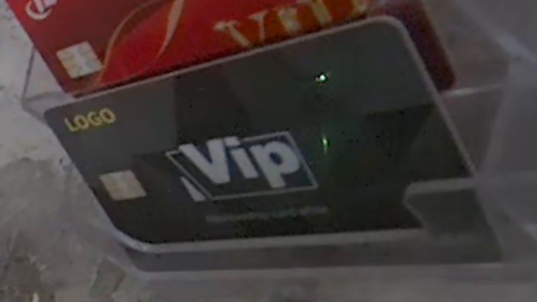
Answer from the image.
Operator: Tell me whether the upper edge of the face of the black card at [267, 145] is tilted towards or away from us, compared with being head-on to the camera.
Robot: Towards us.
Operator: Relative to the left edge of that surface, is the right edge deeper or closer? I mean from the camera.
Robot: Closer.
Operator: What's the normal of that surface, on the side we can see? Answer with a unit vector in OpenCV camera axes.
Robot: x=-0.46, y=0.62, z=-0.63
